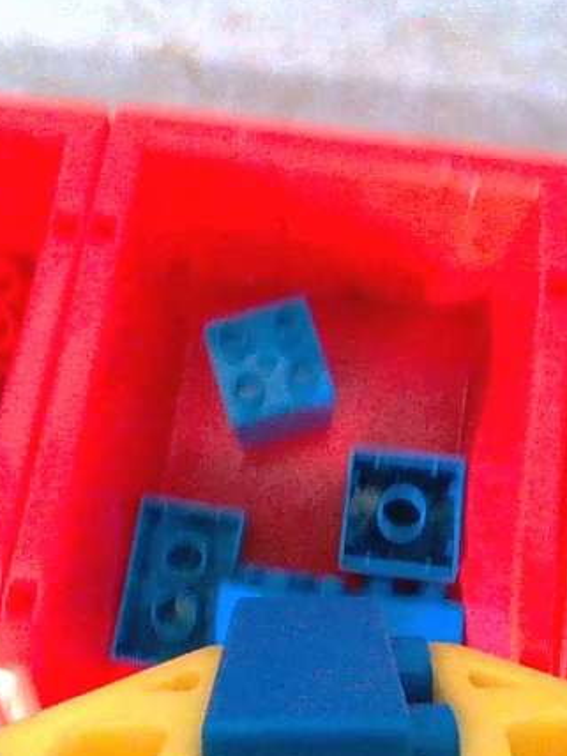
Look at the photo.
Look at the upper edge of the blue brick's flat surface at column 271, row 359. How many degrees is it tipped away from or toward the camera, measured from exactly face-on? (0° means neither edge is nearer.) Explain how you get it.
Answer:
Normal (right, down, forward): x=-0.03, y=-0.26, z=-0.97
Result: away by 17°
